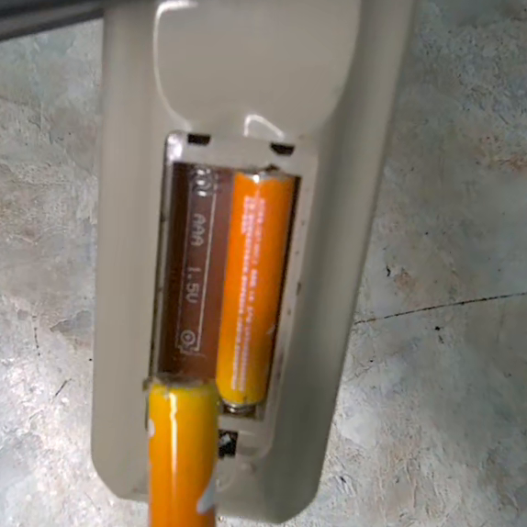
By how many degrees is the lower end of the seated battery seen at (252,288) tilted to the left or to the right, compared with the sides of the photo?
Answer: 7° to the left
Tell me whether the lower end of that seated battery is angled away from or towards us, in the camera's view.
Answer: Away from us
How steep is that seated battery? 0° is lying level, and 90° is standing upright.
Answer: 35°
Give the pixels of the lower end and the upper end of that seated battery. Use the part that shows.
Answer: (238,411) and (267,166)
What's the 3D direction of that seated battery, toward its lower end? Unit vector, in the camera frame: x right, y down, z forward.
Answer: (-0.12, 0.92, 0.38)
